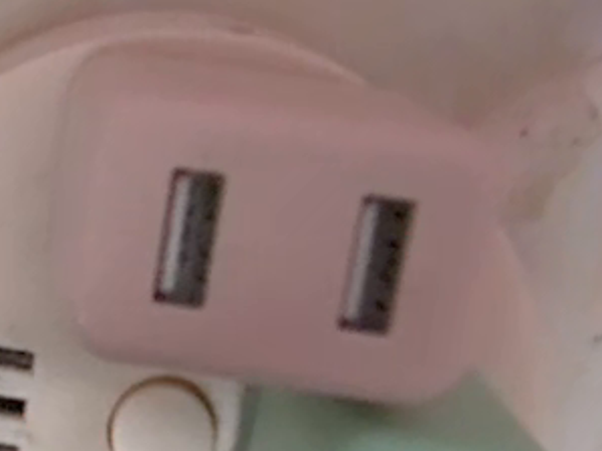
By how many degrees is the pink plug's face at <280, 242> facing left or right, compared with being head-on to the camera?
Right by 11°.
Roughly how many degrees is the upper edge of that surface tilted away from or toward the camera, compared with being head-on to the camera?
Toward by 12°.
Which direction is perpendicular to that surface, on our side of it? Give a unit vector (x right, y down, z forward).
[0.20, 0.19, -0.96]
